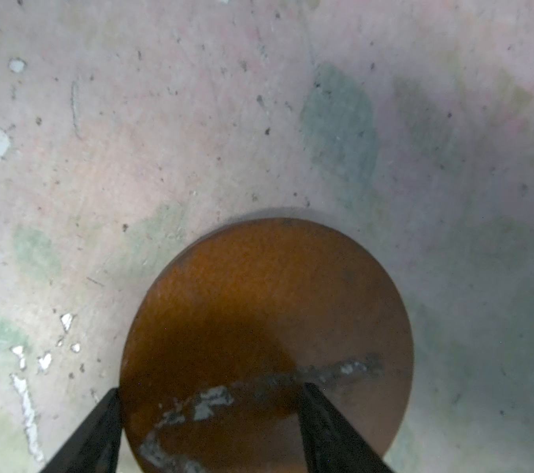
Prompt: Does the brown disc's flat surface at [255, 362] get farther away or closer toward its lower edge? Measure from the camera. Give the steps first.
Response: Normal (right, down, forward): x=0.35, y=0.08, z=-0.93
Result: Farther away.

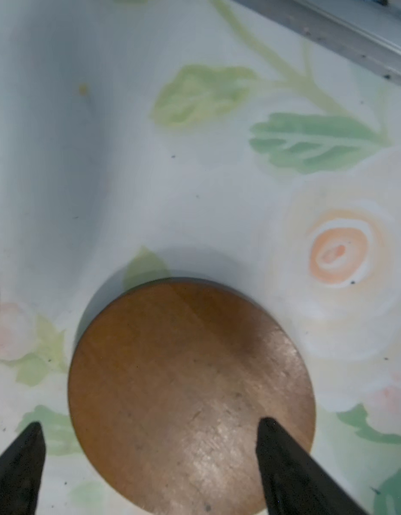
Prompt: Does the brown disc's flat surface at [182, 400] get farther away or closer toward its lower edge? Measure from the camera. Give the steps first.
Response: Normal (right, down, forward): x=0.00, y=0.13, z=-0.99
Result: Farther away.

